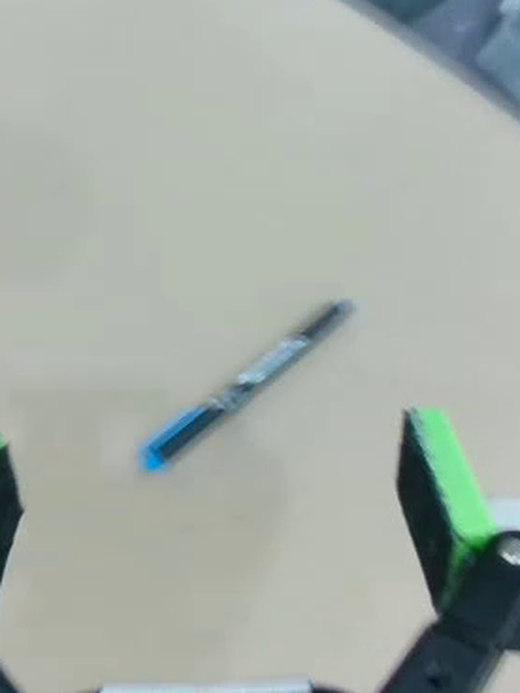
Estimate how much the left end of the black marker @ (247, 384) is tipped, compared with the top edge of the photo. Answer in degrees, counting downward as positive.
37
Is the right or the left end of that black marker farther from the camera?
Right.
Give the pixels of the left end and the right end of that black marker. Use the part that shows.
(140, 463) and (351, 302)
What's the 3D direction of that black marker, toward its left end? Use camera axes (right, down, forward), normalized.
[-0.76, 0.57, -0.30]
